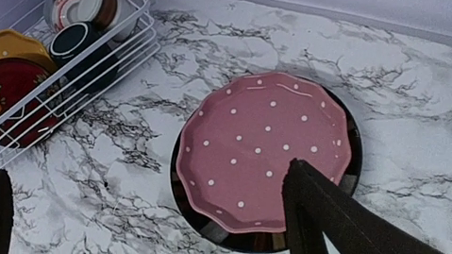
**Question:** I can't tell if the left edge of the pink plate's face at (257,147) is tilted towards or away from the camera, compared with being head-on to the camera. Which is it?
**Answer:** away

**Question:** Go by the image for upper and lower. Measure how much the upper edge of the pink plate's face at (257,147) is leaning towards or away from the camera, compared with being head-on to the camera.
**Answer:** away by 23 deg

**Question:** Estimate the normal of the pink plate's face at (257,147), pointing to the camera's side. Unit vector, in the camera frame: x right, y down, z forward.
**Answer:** (-0.23, -0.45, -0.87)

